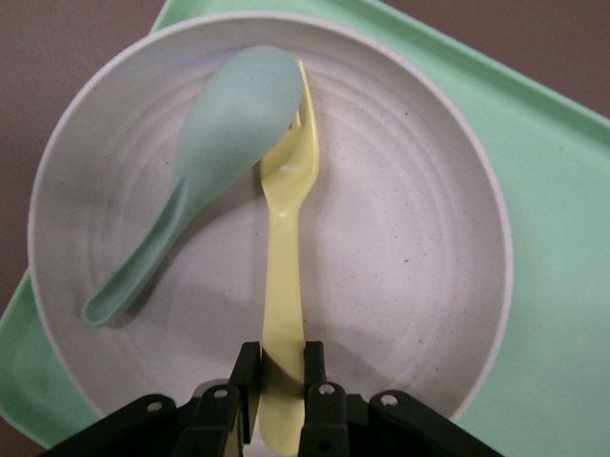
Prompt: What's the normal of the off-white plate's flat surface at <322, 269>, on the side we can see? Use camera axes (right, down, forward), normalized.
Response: (-0.08, 0.06, -1.00)

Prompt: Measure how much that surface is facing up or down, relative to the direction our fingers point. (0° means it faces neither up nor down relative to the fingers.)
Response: 3° up

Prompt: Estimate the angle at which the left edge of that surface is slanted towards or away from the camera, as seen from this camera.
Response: 2° away

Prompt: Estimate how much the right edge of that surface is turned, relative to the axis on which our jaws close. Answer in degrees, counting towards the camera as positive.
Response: 5

